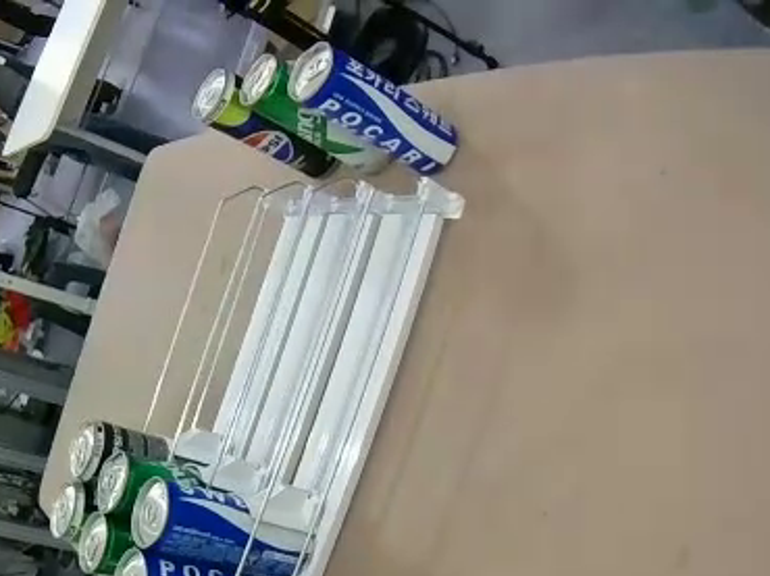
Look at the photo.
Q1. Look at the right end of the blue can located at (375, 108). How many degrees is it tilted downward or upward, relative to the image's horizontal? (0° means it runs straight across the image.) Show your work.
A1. Ends: right (451, 158); left (296, 61)
Result: 32 degrees down

